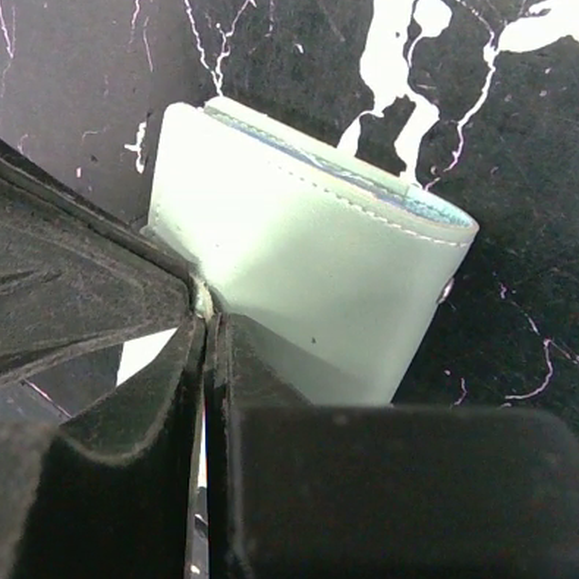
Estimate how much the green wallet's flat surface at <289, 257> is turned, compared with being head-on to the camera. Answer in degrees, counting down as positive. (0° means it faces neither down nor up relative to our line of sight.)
19

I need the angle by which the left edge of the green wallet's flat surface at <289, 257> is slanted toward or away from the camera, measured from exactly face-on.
30 deg away from the camera

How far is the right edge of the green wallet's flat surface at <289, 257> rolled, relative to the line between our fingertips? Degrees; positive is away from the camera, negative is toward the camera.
-35

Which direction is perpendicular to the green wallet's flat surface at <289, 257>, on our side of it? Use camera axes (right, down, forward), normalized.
x=-0.48, y=0.33, z=-0.81

